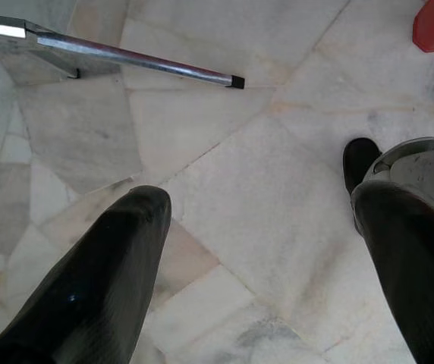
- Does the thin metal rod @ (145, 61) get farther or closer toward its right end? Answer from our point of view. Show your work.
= Ends: right (234, 81); left (36, 36)
Axis, left to right (right, down, forward): x=0.79, y=-0.05, z=0.61
Result: farther
